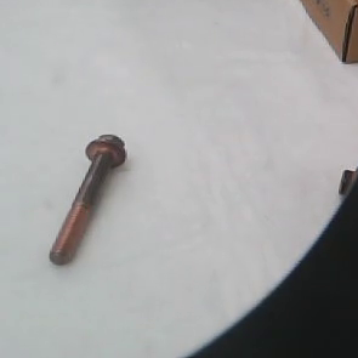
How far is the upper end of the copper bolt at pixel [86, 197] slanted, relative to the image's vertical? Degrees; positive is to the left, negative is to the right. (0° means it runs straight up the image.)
-24
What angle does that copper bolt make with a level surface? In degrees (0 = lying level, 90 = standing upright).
5 degrees
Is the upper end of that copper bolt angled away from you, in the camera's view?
yes
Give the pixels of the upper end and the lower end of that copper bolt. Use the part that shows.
[114, 135] and [57, 264]
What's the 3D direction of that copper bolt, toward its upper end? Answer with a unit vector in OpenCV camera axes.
(0.18, -0.73, 0.65)
